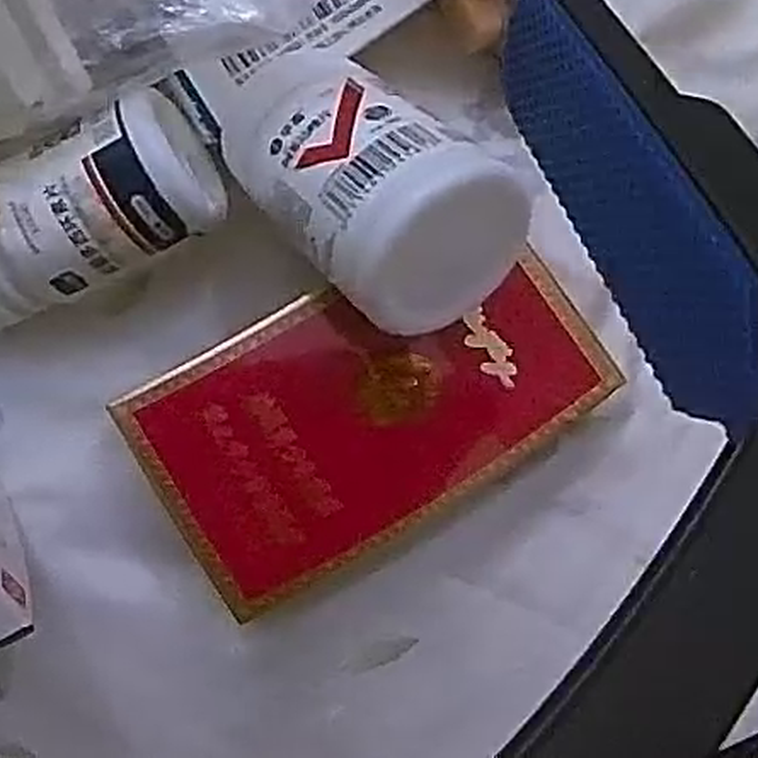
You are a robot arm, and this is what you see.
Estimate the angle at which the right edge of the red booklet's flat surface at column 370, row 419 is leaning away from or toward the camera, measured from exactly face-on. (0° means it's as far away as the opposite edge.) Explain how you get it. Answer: Normal (right, down, forward): [0.09, 0.03, -1.00]
Result: Away by 5°
